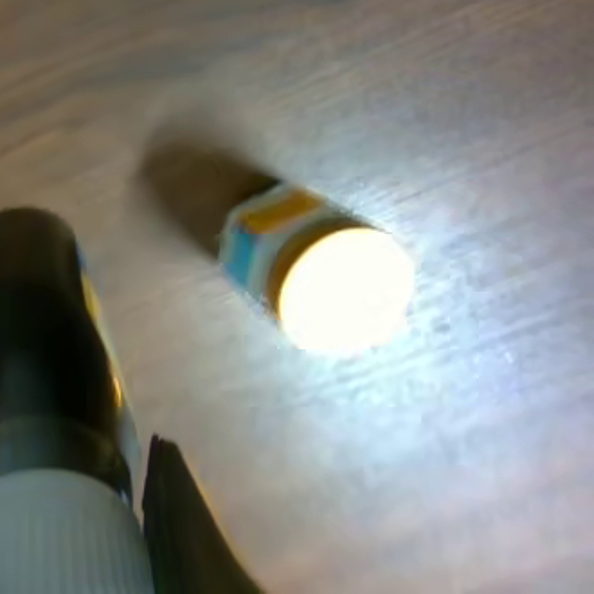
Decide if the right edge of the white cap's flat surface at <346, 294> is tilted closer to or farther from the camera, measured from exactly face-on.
farther
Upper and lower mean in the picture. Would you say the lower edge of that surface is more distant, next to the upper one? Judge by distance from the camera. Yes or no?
yes
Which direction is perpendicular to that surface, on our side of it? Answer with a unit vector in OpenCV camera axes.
x=0.40, y=0.38, z=-0.83
